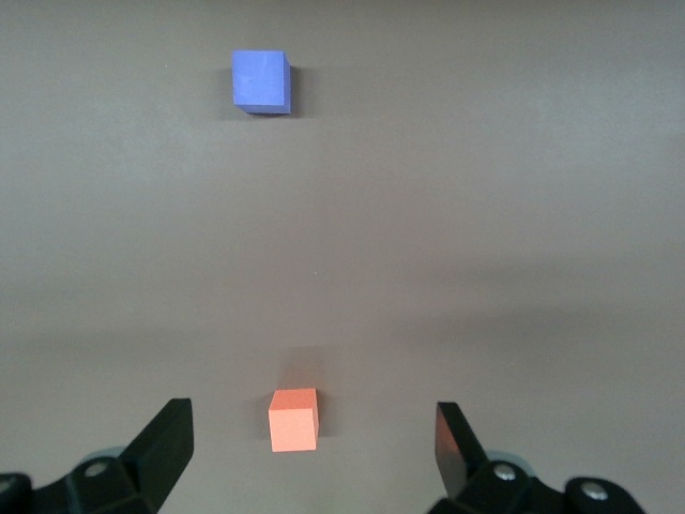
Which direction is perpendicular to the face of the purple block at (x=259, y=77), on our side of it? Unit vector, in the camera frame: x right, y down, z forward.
(0.05, 0.24, -0.97)
